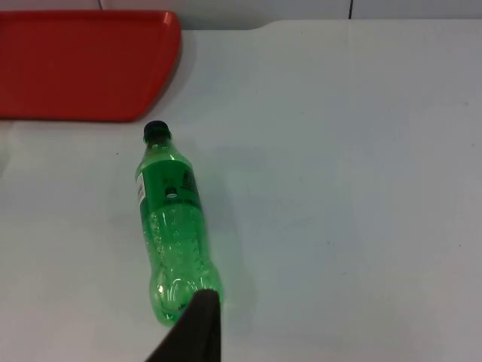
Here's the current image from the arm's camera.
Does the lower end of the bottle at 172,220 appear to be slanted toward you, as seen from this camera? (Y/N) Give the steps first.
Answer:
Ends: lower 189,321; upper 156,120
Axis, upper to lower (right, down, forward): (0.22, 0.67, -0.71)
Result: Y
